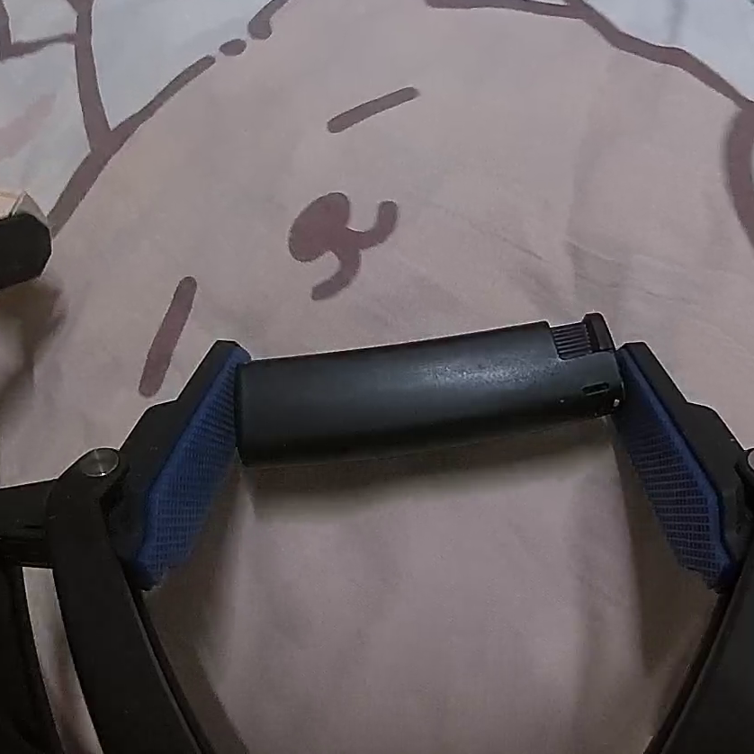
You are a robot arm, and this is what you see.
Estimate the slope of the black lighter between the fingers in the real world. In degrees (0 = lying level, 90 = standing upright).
6°.

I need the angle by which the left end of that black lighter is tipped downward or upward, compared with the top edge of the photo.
Down by 9°.

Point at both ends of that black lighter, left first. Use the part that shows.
(233, 419) and (619, 356)

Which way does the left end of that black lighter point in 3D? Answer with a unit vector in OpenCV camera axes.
x=-0.99, y=0.15, z=0.03

